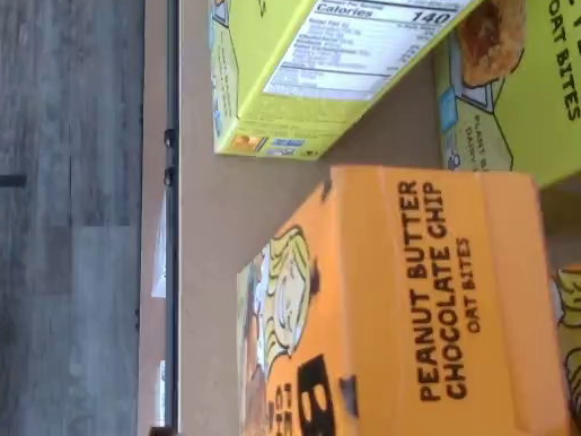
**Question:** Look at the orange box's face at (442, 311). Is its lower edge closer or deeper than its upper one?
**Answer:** closer

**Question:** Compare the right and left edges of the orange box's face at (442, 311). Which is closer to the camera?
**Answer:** left

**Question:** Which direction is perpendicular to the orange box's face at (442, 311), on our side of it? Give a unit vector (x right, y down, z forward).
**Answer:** x=0.21, y=-0.25, z=-0.94

